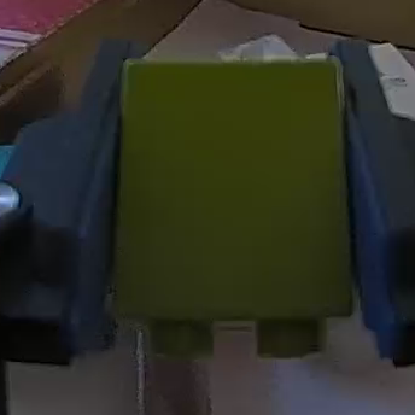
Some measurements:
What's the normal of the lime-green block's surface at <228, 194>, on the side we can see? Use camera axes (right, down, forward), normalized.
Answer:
[-0.04, -0.16, -0.99]
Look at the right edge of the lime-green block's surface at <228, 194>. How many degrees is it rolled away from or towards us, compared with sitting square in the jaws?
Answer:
Towards by 2 degrees
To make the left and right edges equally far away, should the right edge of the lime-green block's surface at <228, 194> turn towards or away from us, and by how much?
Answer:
Turn it away from us by 1 degree
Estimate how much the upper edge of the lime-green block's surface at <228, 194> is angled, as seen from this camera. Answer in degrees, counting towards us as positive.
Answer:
-10
